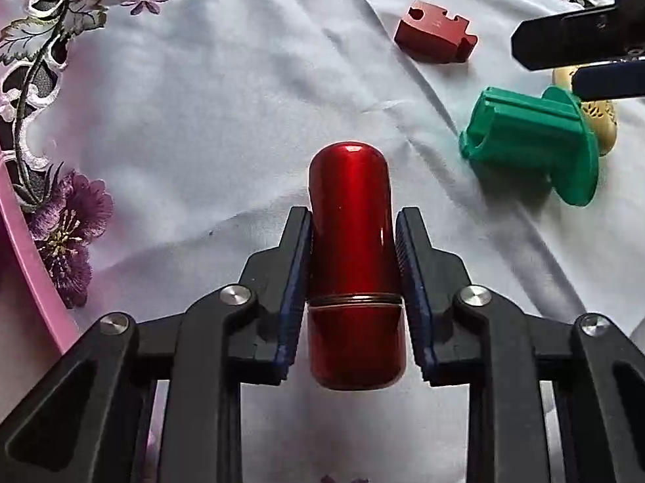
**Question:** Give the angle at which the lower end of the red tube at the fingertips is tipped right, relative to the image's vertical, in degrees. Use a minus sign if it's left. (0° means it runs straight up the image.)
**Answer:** 4

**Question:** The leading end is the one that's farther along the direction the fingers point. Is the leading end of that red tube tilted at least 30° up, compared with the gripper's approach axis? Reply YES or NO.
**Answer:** YES

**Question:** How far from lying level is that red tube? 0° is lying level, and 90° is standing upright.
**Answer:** 3°

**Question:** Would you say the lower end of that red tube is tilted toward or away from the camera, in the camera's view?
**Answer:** toward

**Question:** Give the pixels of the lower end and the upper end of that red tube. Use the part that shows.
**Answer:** (361, 389) and (344, 142)

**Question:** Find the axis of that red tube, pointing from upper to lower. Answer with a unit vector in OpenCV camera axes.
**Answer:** [0.03, 0.97, -0.26]

